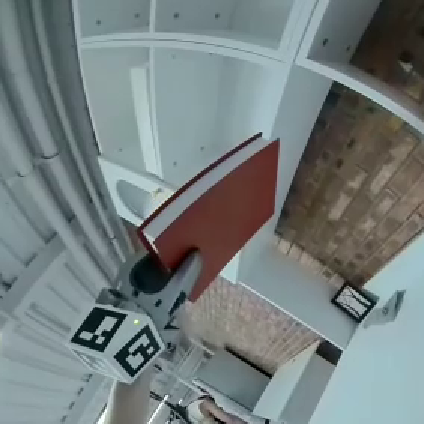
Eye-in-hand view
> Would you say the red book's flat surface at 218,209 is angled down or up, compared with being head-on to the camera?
down
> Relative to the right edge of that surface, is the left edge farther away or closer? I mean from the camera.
closer
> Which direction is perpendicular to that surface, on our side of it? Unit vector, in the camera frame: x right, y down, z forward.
[0.70, 0.35, -0.62]
